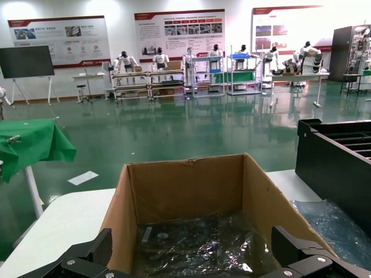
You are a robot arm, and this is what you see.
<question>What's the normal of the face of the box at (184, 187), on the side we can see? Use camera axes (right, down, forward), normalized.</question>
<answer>x=0.09, y=0.28, z=-0.95</answer>
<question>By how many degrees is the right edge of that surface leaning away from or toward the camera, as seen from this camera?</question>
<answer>Away by 6°.</answer>
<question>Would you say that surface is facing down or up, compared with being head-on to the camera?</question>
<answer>Down.</answer>
